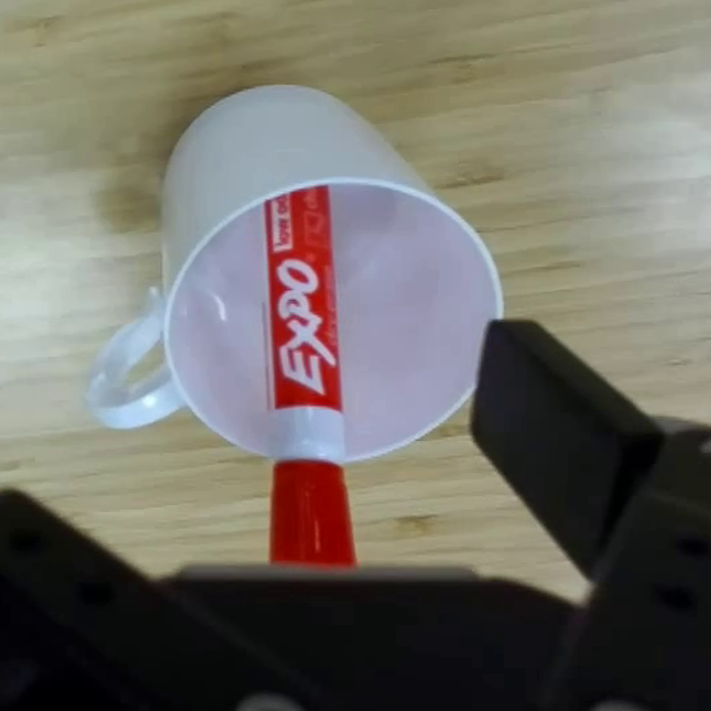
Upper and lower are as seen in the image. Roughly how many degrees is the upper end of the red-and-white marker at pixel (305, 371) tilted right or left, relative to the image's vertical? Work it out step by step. Ends: upper (297, 188); lower (313, 565)
Result: left by 3°
